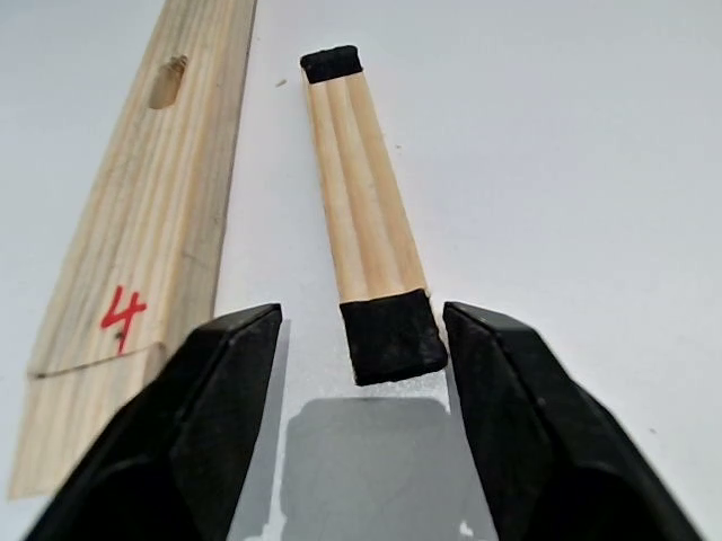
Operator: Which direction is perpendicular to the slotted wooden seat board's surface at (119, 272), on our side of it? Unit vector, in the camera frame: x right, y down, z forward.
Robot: (-0.16, -0.50, -0.85)
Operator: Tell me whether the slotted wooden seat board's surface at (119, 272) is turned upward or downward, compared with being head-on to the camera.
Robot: up
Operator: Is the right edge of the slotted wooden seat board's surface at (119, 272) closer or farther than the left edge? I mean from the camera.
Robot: closer
